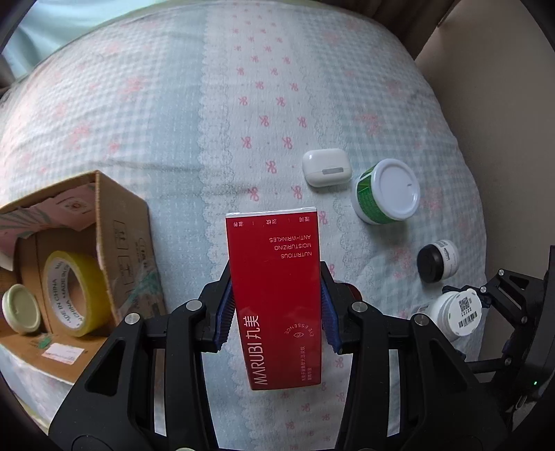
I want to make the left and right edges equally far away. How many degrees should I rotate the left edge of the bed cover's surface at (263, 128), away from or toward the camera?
turn it 7 degrees away from the camera

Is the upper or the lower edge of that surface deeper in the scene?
the upper edge

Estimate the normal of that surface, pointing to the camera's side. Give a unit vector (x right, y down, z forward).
x=0.17, y=-0.11, z=-0.98

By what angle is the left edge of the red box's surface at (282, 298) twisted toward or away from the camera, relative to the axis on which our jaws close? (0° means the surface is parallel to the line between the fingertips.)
2 degrees toward the camera

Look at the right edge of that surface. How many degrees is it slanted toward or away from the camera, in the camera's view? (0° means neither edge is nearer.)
4 degrees away from the camera

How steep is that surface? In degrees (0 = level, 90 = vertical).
10 degrees

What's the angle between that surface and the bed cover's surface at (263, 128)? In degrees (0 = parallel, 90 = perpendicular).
9 degrees

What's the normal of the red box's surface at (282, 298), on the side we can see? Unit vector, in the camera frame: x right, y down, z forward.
x=0.05, y=0.01, z=-1.00

